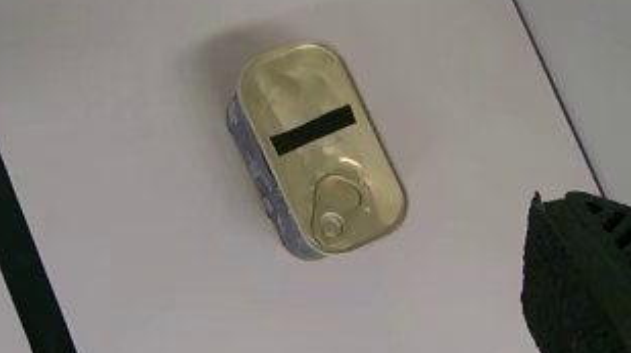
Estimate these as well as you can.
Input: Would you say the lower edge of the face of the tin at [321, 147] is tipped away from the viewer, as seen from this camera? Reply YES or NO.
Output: NO
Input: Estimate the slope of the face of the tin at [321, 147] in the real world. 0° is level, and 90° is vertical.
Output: 2 deg
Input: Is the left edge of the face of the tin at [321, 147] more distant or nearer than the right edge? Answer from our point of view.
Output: nearer
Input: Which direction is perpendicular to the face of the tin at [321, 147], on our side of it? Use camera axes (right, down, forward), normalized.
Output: [0.25, -0.19, -0.95]
